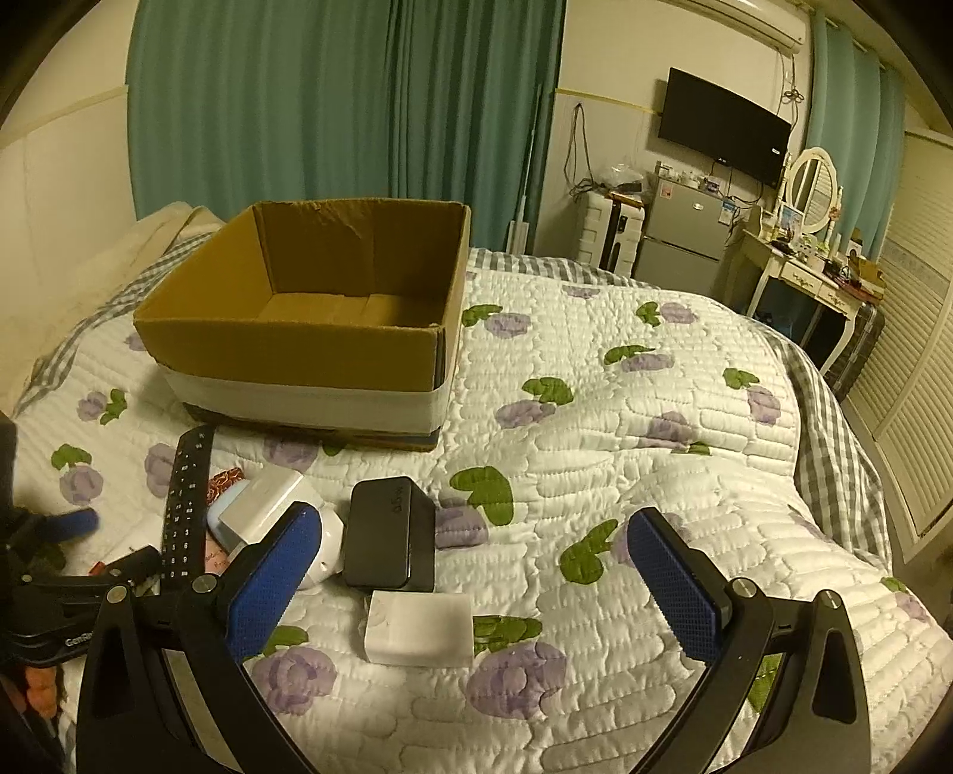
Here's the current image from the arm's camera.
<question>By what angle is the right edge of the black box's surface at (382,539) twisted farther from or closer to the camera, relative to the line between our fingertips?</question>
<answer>11 degrees closer to the camera</answer>
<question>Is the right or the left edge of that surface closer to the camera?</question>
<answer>the right edge</answer>
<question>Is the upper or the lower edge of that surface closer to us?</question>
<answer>the lower edge</answer>
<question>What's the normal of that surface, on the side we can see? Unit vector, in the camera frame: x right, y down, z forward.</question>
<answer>[-0.19, -0.64, -0.74]</answer>
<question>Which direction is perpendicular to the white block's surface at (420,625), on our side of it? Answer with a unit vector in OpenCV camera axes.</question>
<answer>[0.08, -0.89, -0.46]</answer>
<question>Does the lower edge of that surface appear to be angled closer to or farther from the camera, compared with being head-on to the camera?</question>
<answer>closer to the camera</answer>
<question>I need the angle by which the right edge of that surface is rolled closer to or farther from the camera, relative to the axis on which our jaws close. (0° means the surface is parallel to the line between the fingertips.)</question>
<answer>4 degrees farther from the camera</answer>
